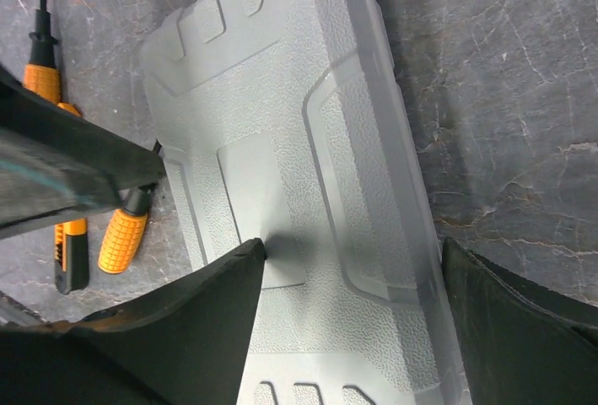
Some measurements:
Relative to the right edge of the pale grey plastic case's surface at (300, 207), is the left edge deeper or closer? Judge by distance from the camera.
deeper
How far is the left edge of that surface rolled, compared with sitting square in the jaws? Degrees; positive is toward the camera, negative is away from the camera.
-27
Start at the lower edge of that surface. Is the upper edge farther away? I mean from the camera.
no
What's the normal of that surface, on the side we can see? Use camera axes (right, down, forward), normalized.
x=-0.59, y=0.14, z=-0.80
